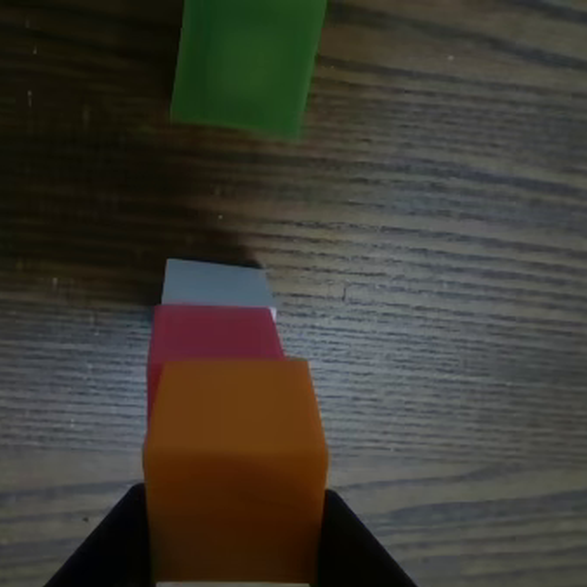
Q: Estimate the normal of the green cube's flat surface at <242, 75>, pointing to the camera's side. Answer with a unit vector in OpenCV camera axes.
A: (0.18, 0.35, -0.92)
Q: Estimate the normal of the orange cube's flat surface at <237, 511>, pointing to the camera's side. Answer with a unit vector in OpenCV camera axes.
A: (0.11, 0.29, -0.95)
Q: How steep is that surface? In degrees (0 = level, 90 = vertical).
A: 5 degrees
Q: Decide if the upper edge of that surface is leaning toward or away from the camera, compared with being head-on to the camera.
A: toward
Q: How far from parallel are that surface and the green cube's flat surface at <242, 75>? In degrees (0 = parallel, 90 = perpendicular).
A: 5 degrees
